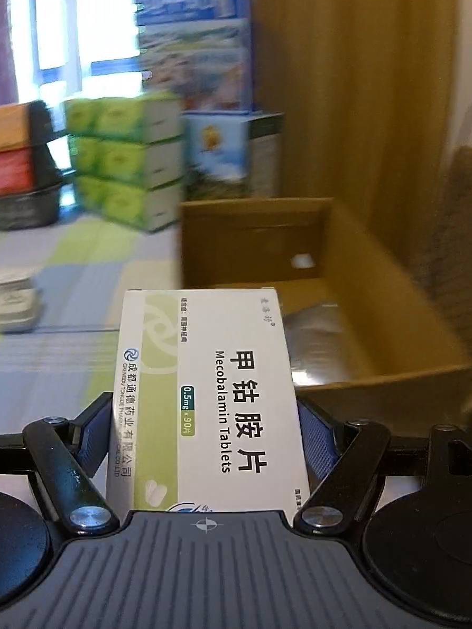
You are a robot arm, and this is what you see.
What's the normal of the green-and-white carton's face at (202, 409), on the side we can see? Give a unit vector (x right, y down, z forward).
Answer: (0.09, -0.63, -0.77)
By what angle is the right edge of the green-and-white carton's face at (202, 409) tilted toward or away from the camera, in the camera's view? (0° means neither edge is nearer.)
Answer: Away by 2 degrees
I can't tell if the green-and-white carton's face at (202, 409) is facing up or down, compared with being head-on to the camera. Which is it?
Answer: Up
